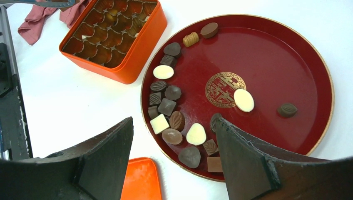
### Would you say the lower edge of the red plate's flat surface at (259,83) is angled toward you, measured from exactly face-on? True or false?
true

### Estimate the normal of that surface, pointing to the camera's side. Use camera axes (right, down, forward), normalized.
(-0.23, -0.37, -0.90)

